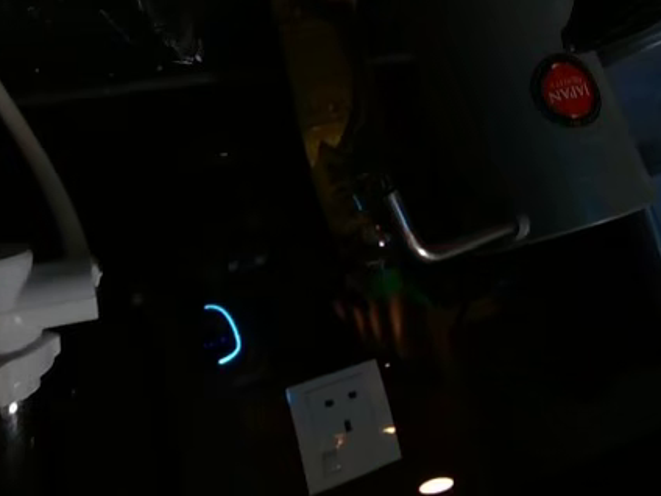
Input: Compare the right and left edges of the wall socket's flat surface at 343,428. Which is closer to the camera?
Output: The left edge
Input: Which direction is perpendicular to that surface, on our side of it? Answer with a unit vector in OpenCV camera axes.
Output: x=0.28, y=-0.11, z=-0.95
